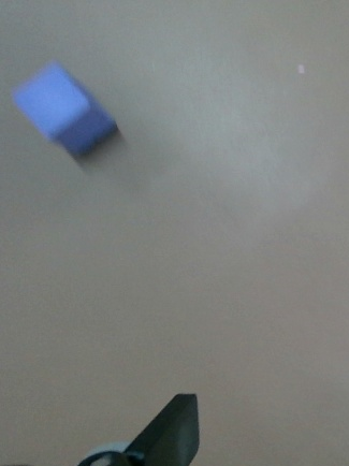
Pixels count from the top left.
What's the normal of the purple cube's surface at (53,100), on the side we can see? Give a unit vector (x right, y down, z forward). x=-0.30, y=-0.10, z=-0.95
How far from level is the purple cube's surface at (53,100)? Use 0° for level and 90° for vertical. 1°
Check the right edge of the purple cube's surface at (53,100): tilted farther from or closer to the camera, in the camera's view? closer to the camera
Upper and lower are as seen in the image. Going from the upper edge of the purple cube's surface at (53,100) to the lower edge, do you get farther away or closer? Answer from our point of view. closer
